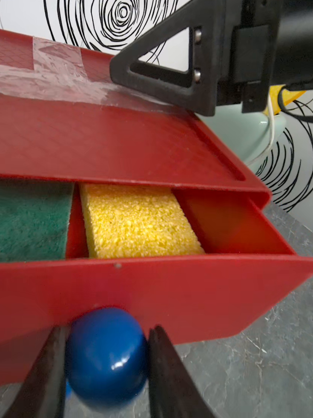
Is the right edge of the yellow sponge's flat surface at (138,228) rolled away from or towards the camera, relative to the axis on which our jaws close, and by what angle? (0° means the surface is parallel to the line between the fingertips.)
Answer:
away by 13 degrees
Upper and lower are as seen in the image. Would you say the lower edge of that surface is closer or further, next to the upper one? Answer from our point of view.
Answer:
closer
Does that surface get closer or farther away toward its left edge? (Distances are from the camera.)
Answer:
closer
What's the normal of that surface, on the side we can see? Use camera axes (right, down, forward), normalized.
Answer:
[0.34, -0.74, -0.58]
